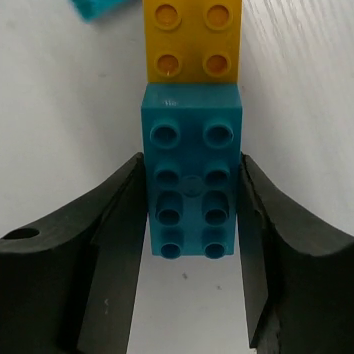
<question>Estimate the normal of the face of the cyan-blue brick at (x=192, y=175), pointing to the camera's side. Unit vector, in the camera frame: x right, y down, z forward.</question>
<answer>x=-0.07, y=0.57, z=-0.82</answer>
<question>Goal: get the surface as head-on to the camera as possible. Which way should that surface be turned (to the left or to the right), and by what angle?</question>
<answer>turn it 3° right</answer>
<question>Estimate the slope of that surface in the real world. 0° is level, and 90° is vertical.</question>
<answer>6°</answer>
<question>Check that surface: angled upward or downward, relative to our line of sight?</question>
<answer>down</answer>
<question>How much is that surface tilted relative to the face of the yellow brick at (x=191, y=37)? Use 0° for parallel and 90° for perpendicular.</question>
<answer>3°</answer>
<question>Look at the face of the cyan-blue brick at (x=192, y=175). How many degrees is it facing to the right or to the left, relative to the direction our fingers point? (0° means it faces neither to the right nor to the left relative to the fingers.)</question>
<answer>0°</answer>
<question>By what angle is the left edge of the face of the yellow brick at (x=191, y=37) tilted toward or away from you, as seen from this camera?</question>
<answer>2° away</answer>
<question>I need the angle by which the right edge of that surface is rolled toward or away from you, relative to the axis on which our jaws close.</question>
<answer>1° away</answer>
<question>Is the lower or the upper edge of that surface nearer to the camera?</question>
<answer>upper</answer>
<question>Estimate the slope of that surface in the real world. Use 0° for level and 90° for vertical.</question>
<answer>9°</answer>
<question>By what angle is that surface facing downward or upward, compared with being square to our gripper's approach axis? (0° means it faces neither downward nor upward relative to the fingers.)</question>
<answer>22° up</answer>
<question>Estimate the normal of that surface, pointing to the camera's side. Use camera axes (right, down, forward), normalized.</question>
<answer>x=-0.06, y=0.61, z=-0.79</answer>
